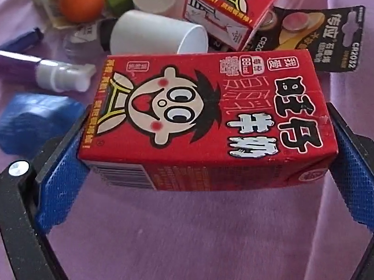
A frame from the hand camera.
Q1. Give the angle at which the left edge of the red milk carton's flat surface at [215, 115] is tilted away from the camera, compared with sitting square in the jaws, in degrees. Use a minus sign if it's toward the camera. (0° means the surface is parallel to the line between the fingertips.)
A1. 3

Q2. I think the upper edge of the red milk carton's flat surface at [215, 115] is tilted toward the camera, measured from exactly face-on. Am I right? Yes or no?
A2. no

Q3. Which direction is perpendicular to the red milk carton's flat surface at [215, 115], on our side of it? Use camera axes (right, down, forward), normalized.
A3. [-0.11, -0.42, -0.90]

